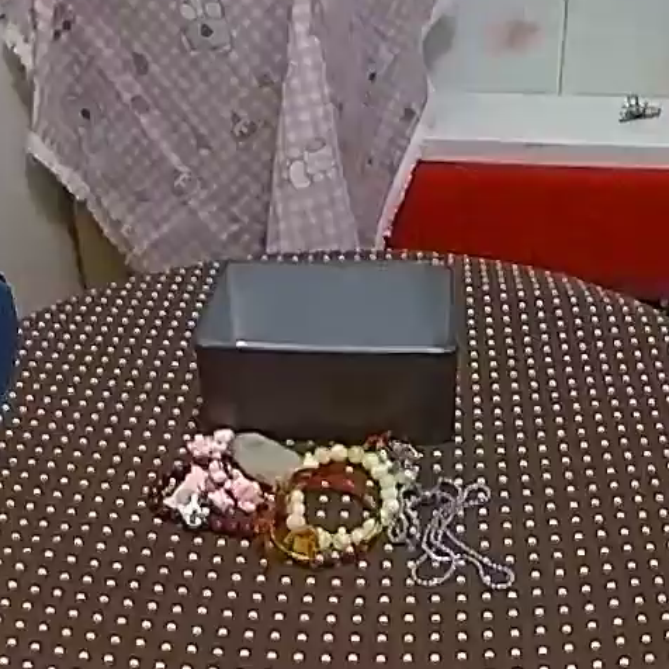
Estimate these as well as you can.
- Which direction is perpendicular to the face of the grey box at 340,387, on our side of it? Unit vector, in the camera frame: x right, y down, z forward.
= (-0.08, 0.57, -0.82)
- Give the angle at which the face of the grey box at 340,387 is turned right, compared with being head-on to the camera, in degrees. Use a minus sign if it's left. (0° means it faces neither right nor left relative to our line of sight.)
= -5
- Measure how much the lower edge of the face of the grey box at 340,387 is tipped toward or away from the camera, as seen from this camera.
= Away by 38 degrees
